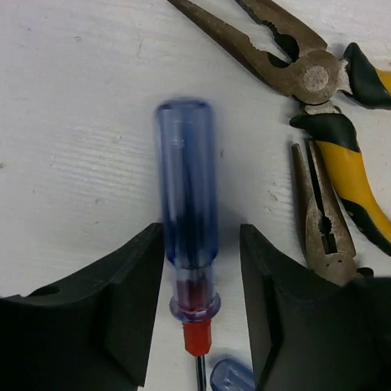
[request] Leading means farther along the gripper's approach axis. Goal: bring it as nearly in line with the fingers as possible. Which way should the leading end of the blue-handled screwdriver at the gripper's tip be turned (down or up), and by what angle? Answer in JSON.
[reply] {"turn": "down", "degrees": 56}
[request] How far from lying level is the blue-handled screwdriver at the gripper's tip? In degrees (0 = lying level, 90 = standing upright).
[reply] 4°
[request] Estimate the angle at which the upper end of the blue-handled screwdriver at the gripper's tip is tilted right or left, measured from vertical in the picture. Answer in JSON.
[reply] {"direction": "left", "degrees": 4}
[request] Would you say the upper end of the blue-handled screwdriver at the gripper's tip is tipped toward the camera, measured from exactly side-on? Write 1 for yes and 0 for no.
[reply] 1
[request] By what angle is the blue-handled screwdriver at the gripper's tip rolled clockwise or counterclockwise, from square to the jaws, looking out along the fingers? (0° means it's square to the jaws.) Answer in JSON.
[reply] {"direction": "counterclockwise", "degrees": 2}
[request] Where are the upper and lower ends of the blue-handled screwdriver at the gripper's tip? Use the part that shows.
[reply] x=181, y=99 and x=200, y=390
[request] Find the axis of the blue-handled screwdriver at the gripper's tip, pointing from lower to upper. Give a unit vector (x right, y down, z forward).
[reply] [-0.06, -0.95, -0.29]
